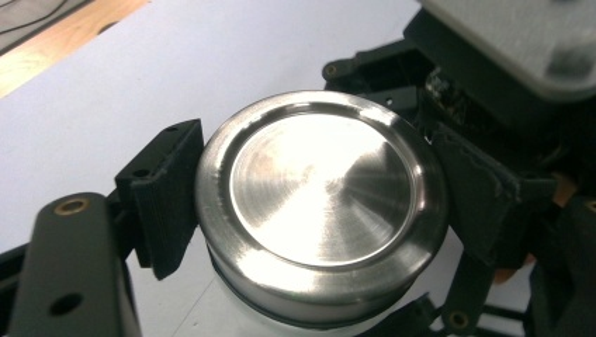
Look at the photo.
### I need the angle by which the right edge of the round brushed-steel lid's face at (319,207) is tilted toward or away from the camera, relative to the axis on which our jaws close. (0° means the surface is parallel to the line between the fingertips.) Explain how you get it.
Normal (right, down, forward): [0.03, -0.54, -0.84]
Line between the fingertips: [1.00, 0.00, 0.00]
Result: away by 2 degrees

